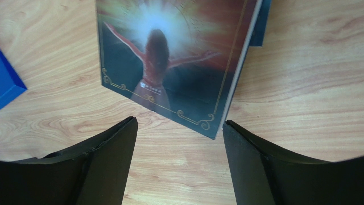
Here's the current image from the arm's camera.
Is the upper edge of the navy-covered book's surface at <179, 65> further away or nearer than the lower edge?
Nearer.

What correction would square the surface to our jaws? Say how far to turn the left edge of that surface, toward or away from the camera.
Turn it toward the camera by 27°.

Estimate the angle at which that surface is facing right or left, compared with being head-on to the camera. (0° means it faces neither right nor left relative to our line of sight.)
Left by 29°.

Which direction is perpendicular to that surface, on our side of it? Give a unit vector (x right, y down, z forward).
[-0.46, 0.42, -0.79]

